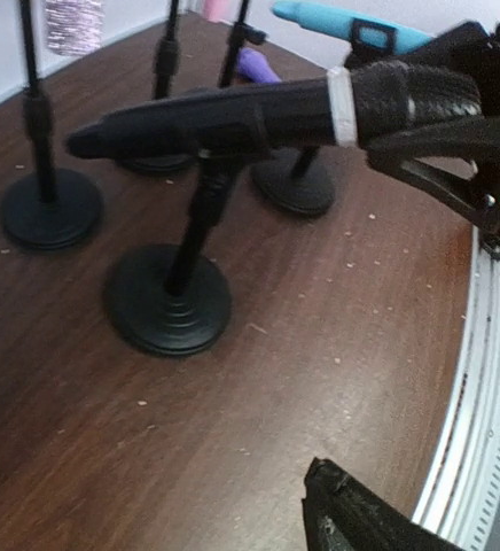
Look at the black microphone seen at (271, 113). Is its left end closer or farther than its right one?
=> Farther.
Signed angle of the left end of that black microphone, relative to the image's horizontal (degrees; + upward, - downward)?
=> -6
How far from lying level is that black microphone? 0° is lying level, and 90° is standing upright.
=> 32°.
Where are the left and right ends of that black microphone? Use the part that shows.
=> (67, 150) and (480, 104)
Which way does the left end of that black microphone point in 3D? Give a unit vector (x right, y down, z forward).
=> x=-0.95, y=-0.04, z=0.32
